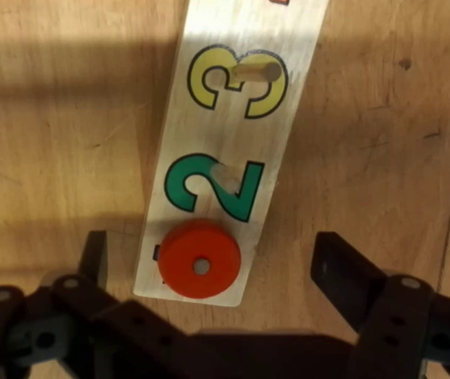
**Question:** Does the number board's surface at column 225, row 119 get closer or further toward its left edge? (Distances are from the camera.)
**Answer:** closer

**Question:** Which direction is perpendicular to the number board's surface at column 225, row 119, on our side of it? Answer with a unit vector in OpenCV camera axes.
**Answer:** (0.19, 0.30, -0.93)

